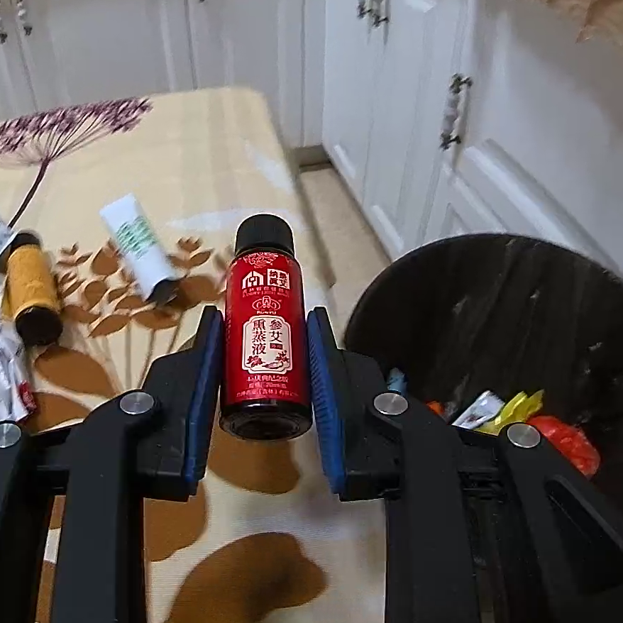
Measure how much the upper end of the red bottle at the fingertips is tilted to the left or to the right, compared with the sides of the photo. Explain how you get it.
Ends: upper (267, 213); lower (262, 439)
Result: right by 1°
